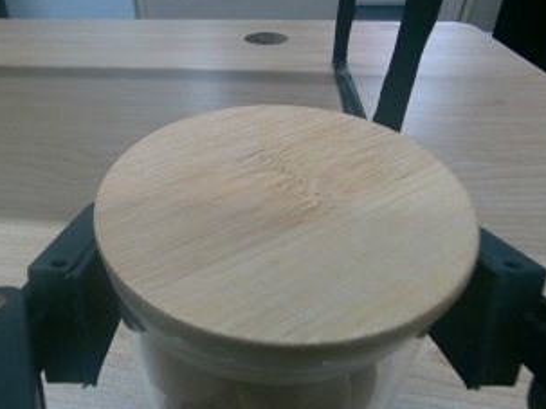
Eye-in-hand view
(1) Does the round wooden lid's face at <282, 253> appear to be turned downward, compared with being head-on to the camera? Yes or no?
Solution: no
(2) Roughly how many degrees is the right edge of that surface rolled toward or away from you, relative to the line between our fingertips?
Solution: toward by 1°
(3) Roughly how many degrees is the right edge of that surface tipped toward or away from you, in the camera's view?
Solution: away by 6°
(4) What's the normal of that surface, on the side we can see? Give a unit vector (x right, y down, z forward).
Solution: [0.06, -0.76, -0.65]
